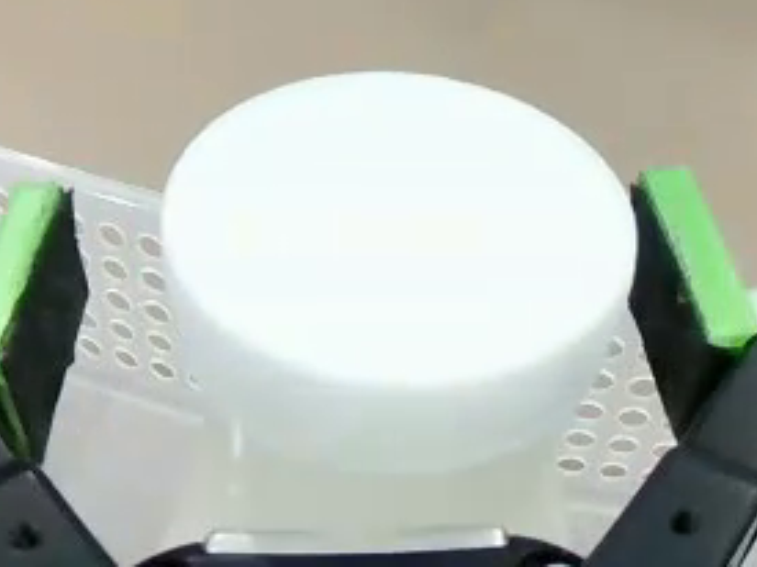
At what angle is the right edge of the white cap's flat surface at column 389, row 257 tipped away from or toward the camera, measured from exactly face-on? 1° away.
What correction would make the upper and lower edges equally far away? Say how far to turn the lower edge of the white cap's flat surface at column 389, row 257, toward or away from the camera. Turn it 47° away from the camera.
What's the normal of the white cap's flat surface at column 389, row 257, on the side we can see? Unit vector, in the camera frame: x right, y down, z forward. x=0.01, y=-0.71, z=-0.70
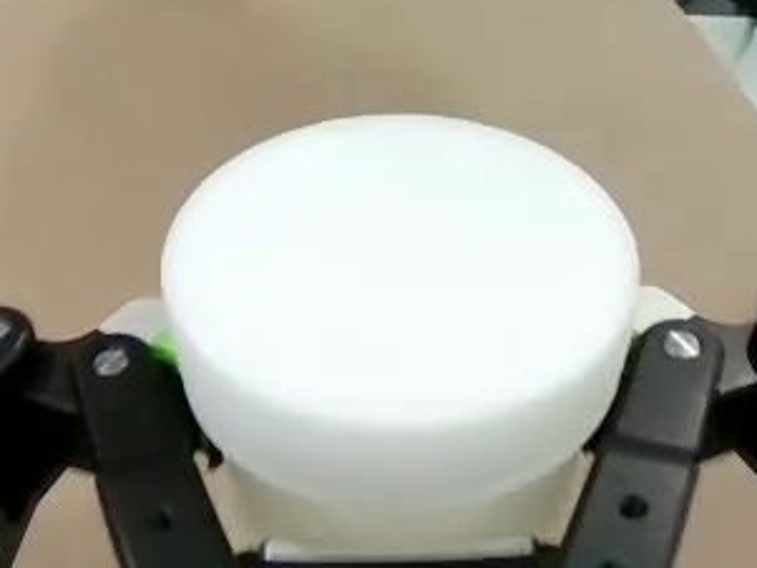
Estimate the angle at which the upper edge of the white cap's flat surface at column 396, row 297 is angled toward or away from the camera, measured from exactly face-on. 39° away.
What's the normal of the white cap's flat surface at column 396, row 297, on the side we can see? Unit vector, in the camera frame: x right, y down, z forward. x=-0.03, y=-0.64, z=-0.77
